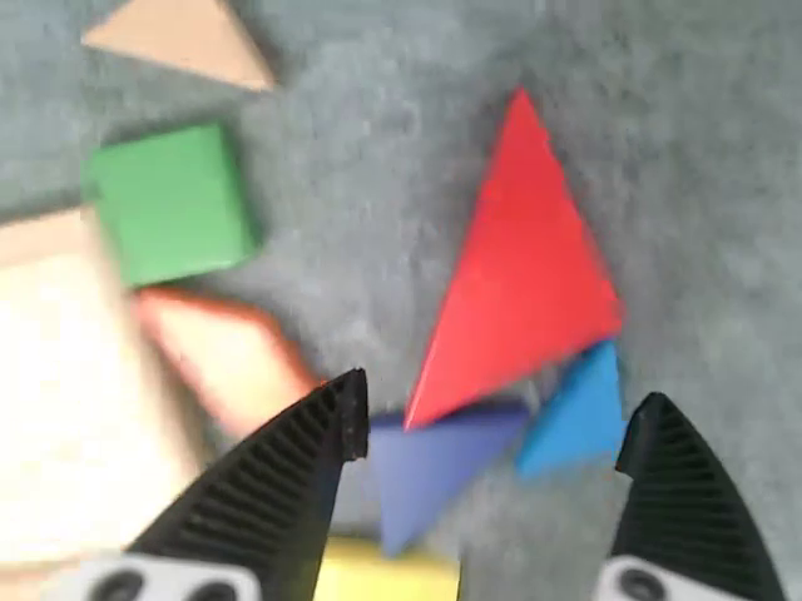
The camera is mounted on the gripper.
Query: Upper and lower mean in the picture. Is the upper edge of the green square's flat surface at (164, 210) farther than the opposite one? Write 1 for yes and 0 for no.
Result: 0
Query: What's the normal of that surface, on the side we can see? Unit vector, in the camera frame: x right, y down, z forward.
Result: x=0.00, y=0.34, z=-0.94
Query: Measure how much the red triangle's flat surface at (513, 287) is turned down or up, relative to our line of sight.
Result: down by 21 deg
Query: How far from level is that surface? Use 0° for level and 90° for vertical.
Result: 1 deg
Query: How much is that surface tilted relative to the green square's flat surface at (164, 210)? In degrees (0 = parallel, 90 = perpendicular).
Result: 3 deg
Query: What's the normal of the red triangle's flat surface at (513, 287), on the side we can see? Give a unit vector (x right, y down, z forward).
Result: x=-0.04, y=0.37, z=-0.93
